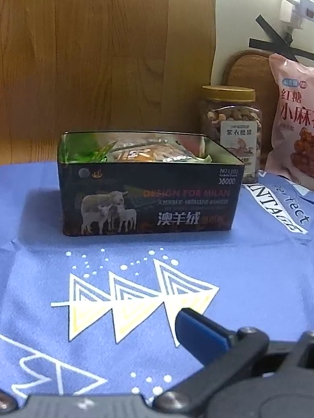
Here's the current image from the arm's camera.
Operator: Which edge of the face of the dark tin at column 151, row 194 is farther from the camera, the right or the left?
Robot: Right
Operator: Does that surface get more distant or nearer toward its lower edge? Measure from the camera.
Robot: More distant
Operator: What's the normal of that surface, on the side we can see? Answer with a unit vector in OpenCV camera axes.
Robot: [0.24, 0.49, -0.84]
